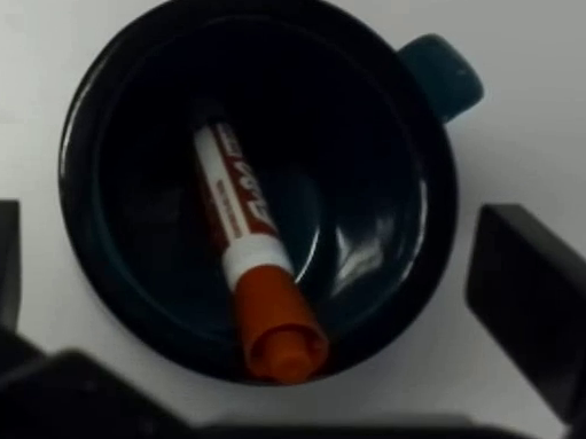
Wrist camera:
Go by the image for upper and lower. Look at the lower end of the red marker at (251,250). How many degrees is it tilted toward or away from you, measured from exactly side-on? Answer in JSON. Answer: {"direction": "toward", "degrees": 52}
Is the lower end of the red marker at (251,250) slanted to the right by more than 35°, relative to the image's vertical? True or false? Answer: False.
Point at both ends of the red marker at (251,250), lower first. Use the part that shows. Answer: (295,385) and (210,123)
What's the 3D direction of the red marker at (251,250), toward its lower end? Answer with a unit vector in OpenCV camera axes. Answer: [0.23, 0.59, -0.78]
